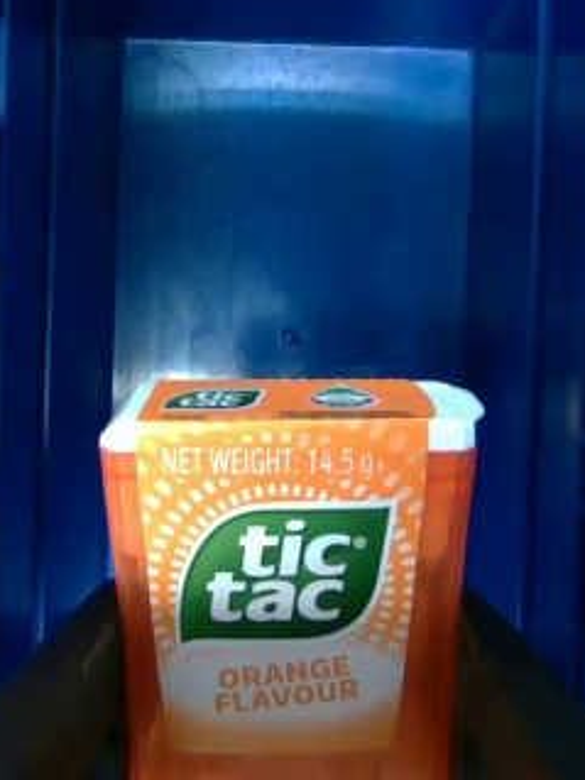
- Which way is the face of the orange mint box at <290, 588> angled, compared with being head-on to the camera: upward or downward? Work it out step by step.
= Normal (right, down, forward): [0.03, 0.28, -0.96]
Result: downward
